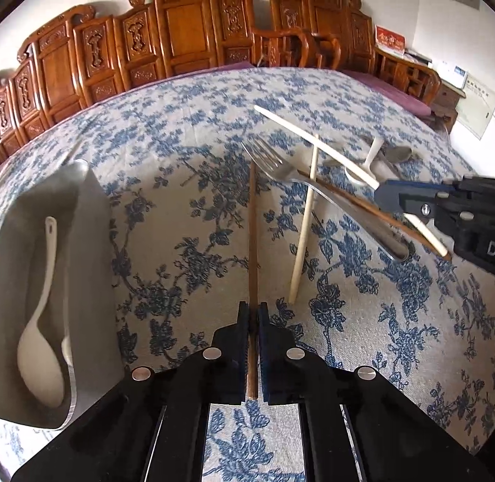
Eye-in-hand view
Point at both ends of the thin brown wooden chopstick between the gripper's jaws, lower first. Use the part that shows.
[253, 399] and [252, 161]

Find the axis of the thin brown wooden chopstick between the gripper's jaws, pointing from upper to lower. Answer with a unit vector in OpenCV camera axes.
[-0.01, 0.77, -0.63]

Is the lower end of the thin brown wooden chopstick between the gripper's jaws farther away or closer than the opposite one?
Closer

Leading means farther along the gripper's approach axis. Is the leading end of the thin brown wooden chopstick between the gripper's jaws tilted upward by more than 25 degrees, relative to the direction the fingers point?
Yes

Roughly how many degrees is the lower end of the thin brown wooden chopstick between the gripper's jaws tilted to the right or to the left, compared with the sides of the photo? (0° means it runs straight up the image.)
0 degrees

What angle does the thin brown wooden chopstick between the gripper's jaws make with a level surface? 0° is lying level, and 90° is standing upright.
5 degrees

